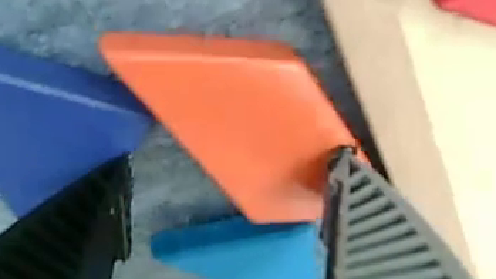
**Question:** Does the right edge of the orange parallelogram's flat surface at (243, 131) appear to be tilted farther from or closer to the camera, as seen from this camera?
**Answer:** Farther from the camera.

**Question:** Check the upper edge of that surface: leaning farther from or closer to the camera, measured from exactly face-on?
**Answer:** Closer to the camera.

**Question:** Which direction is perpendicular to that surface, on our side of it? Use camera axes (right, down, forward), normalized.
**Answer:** x=0.14, y=0.74, z=-0.66

